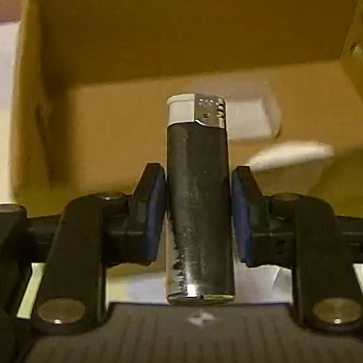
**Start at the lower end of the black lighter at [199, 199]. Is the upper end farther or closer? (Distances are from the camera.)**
Farther

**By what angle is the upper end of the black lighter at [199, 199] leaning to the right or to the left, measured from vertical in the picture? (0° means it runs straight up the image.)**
To the left by 3 deg

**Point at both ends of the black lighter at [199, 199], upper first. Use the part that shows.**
[194, 93] and [205, 304]

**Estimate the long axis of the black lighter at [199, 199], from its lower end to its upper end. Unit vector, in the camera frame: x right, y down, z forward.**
x=-0.03, y=-0.91, z=0.41

